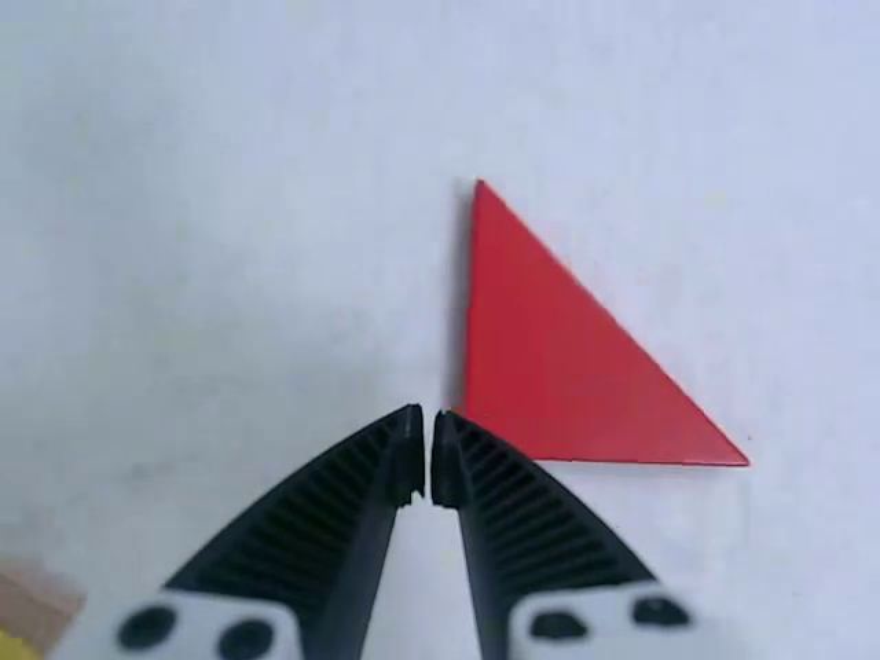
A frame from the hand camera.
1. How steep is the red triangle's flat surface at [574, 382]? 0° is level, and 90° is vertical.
2°.
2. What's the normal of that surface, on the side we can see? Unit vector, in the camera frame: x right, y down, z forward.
[-0.03, -0.09, -1.00]
